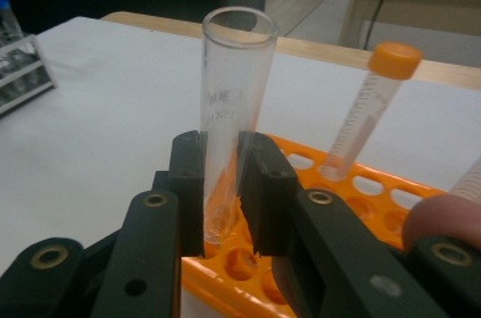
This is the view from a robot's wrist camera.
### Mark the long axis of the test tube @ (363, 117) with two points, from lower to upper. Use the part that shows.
(329, 180) and (402, 44)

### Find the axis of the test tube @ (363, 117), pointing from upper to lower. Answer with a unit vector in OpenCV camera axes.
(-0.14, 0.71, 0.69)

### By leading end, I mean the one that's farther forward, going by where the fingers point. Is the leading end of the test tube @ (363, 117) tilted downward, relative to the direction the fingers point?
Yep

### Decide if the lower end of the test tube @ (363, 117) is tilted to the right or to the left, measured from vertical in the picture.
To the left

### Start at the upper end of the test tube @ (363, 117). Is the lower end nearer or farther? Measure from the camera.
Farther

